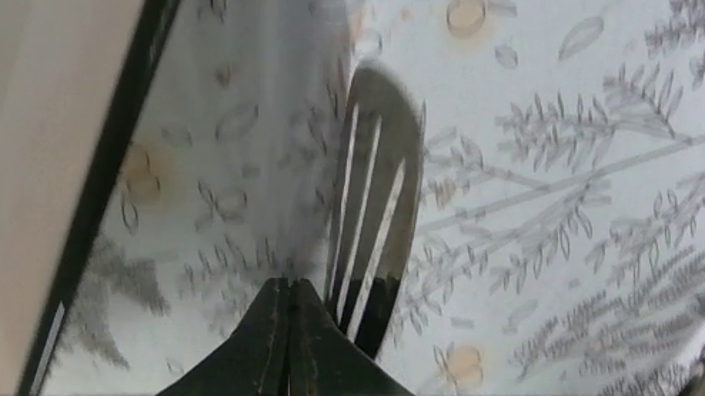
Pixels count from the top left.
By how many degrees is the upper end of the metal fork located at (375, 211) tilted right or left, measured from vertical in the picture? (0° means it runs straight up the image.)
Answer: 6° right
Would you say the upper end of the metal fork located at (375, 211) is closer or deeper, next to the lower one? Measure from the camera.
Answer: Closer
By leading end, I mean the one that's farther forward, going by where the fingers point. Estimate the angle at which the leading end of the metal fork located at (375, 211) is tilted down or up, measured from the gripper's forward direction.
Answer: 66° up
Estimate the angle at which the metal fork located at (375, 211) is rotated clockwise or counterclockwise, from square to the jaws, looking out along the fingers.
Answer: 3° clockwise
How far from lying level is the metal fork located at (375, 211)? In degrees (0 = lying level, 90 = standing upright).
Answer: 0°
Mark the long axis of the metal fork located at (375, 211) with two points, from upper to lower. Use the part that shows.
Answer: (390, 64) and (359, 356)
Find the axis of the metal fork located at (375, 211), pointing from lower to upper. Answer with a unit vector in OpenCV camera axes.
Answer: (0.07, -0.91, -0.42)
